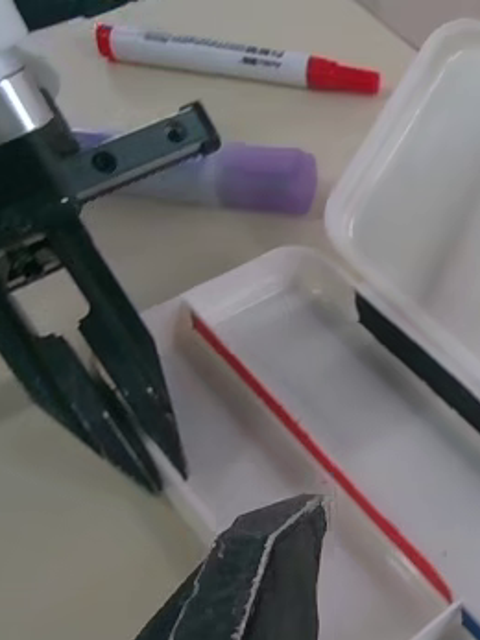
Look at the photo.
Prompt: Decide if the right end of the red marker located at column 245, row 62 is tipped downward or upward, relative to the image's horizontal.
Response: Down.

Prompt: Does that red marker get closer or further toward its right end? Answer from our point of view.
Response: Closer.

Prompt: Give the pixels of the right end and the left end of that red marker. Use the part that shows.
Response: column 379, row 82 and column 97, row 41

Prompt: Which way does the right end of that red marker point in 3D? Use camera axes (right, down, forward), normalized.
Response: (0.95, 0.13, -0.29)

